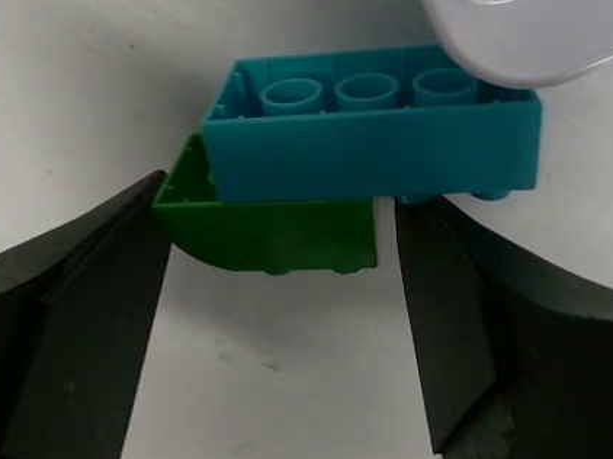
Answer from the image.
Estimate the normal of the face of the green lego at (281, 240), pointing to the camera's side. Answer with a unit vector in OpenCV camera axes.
[-0.13, 0.75, -0.65]

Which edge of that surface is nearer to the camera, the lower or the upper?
The upper edge.

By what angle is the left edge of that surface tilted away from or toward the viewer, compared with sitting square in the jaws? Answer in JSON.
{"direction": "away", "degrees": 7}

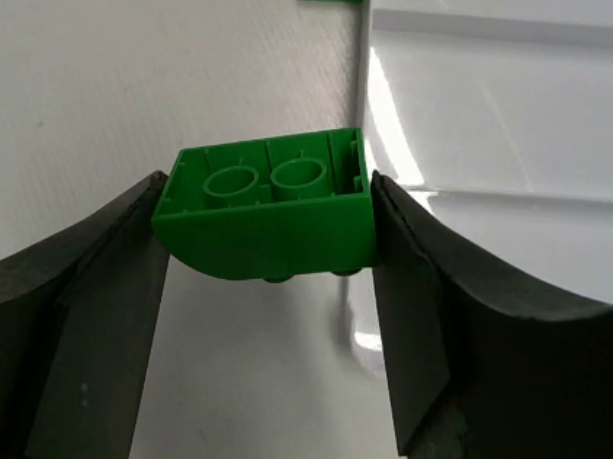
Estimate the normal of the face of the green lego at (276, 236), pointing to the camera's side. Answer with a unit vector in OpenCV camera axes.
[0.02, 0.70, -0.71]

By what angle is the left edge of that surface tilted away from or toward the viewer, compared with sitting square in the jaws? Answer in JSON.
{"direction": "toward", "degrees": 1}

